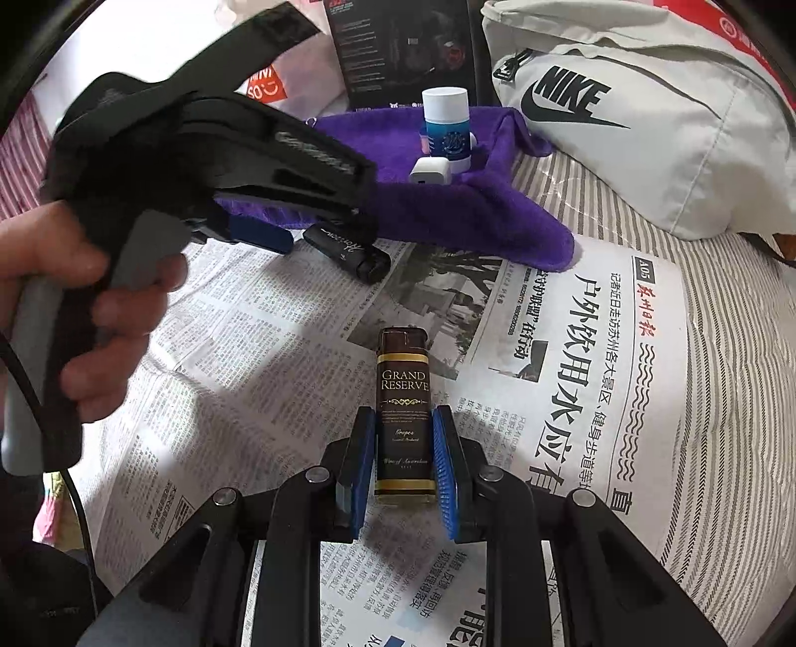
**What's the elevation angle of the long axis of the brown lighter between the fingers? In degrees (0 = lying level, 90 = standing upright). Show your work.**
Ends: lower (401, 500); upper (404, 327)
Axis, upper to lower (right, down, forward): [-0.03, 0.82, -0.57]
Up: [-0.16, -0.62, -0.77]
Result: 4 deg.

